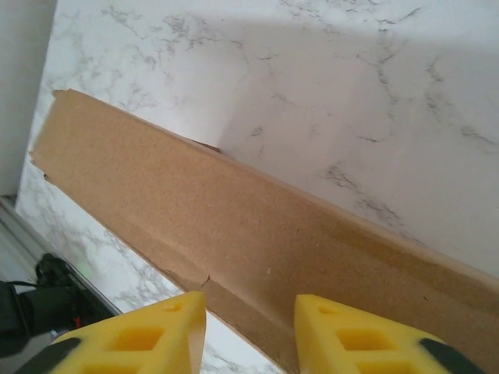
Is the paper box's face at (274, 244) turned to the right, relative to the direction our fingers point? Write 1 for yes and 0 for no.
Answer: 0
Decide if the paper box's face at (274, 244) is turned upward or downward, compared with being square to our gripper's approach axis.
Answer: up
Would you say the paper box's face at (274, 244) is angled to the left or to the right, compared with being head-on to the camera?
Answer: left
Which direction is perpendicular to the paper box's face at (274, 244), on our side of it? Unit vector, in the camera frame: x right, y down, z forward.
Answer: [-0.45, -0.17, -0.87]
